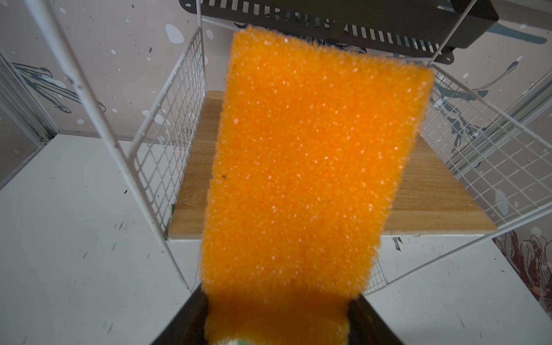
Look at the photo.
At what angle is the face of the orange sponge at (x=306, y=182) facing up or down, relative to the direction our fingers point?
18° up

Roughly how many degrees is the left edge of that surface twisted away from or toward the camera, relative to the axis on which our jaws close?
2° away

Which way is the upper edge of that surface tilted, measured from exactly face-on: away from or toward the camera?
toward

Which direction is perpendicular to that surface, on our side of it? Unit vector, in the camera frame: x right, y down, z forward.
[-0.01, 0.17, -0.98]

